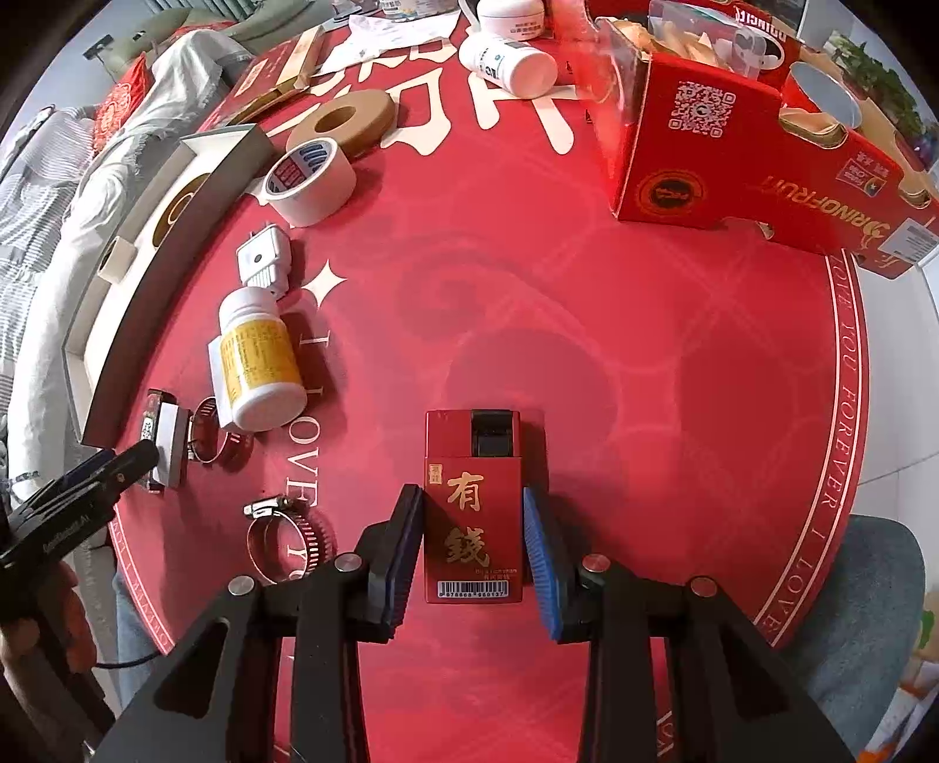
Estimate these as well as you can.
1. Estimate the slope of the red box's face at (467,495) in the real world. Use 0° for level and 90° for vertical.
10 deg
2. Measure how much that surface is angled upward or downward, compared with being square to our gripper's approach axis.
up by 30 deg
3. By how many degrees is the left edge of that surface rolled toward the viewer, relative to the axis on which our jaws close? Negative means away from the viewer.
0
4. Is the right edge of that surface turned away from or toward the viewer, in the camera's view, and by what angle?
toward by 1 deg
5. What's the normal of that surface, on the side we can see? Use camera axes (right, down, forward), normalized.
[-0.01, -0.32, -0.95]
